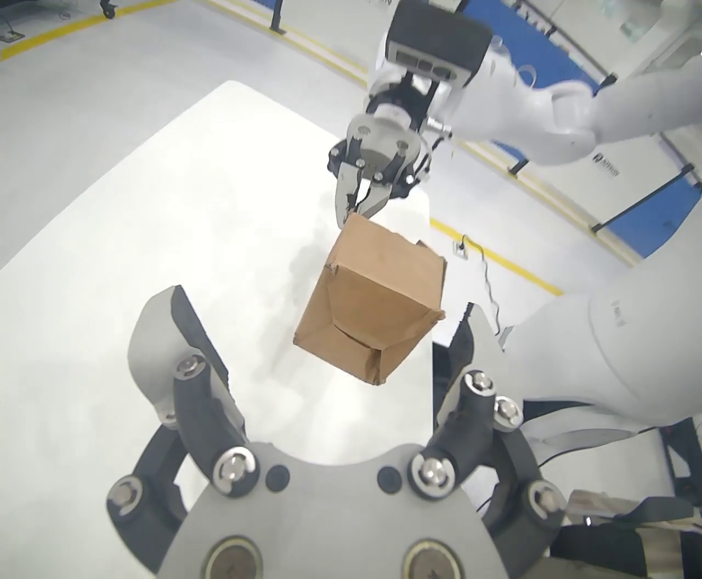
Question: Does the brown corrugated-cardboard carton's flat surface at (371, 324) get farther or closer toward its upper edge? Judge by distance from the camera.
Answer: closer

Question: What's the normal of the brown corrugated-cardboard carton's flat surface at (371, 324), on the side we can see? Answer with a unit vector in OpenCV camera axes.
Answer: x=-0.24, y=0.58, z=-0.78

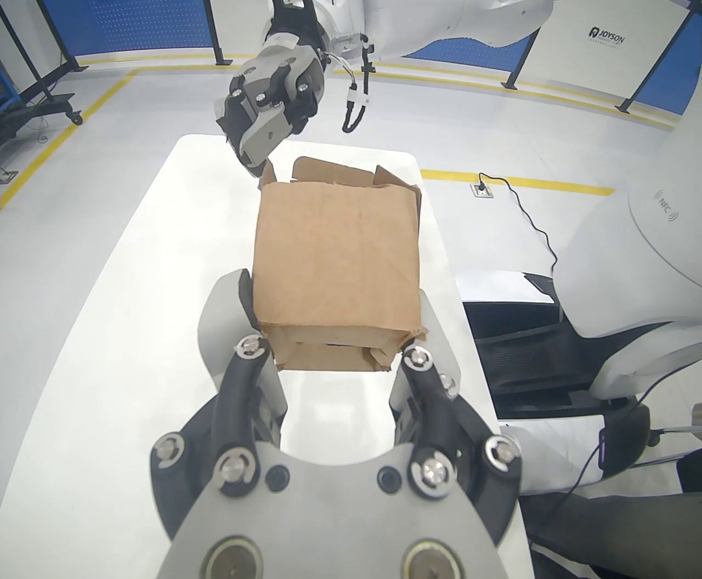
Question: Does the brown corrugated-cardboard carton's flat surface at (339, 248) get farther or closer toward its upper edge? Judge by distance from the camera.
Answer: farther

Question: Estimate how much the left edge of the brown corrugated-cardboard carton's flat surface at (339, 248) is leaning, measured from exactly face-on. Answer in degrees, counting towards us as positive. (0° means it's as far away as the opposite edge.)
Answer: 3

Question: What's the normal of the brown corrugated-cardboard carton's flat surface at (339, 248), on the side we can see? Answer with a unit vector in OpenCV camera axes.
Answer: x=0.08, y=-0.39, z=-0.92

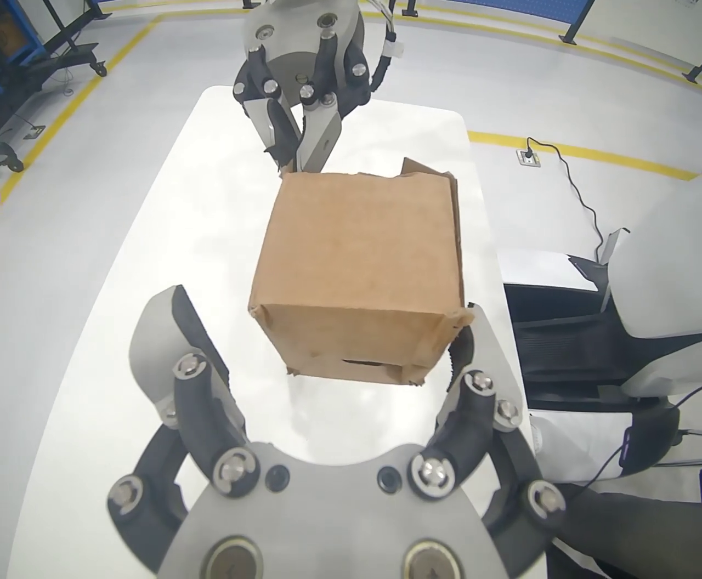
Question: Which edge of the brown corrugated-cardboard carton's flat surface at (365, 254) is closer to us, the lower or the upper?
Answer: lower

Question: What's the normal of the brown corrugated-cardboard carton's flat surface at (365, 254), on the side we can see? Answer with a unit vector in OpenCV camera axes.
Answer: x=-0.02, y=-0.49, z=-0.87

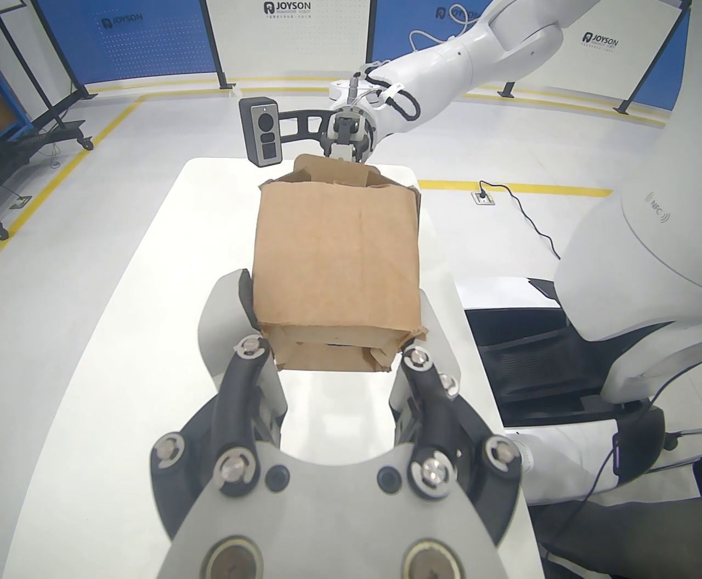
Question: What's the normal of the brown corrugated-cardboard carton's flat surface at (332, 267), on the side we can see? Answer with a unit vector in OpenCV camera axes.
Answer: x=0.06, y=-0.30, z=-0.95

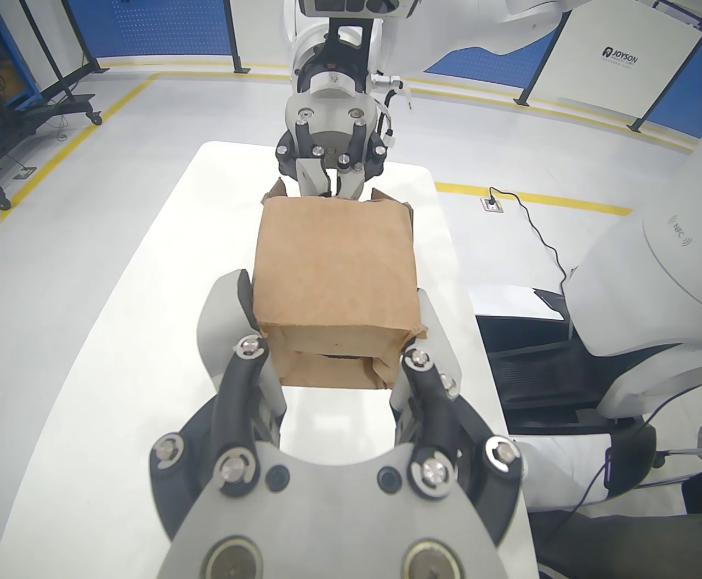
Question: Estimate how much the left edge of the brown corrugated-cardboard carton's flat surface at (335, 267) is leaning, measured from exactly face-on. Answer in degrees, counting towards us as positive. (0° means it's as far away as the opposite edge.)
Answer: 1

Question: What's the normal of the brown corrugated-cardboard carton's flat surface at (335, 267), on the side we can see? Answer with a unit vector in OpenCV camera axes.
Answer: x=0.07, y=-0.57, z=-0.82

